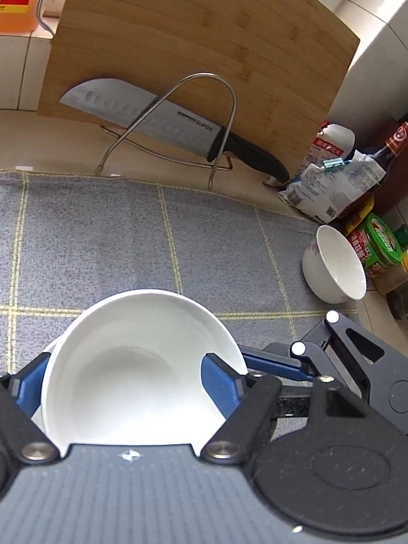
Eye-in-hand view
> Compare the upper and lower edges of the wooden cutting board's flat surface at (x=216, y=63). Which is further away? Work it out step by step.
Normal (right, down, forward): (0.38, 0.69, -0.62)
Result: lower
